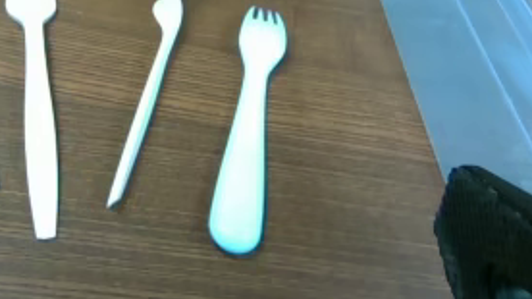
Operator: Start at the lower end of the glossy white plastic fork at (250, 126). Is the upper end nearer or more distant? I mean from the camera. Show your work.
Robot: Ends: upper (269, 9); lower (229, 253)
Axis, lower to upper (right, down, forward): x=0.12, y=-0.77, z=0.63
Result: More distant.
